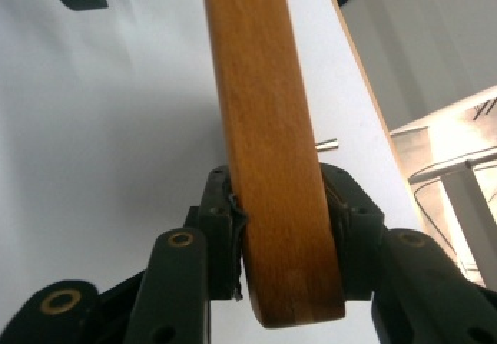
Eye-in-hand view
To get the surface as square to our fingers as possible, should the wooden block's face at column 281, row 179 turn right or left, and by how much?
turn it left by 2 degrees
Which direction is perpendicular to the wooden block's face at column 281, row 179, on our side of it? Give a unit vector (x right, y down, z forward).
(0.03, -0.14, -0.99)
